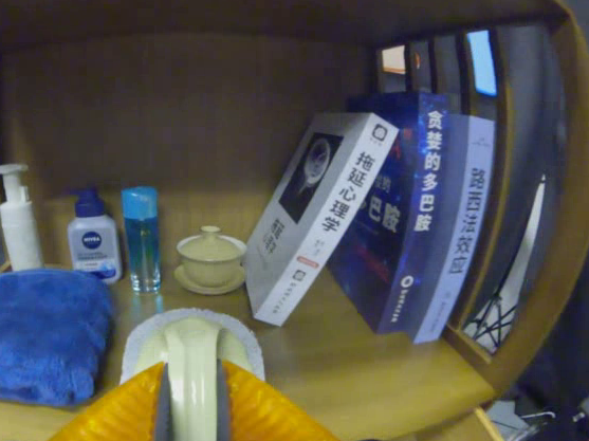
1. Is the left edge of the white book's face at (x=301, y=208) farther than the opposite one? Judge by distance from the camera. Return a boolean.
True
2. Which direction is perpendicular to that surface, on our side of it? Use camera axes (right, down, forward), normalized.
(-0.86, -0.37, -0.36)
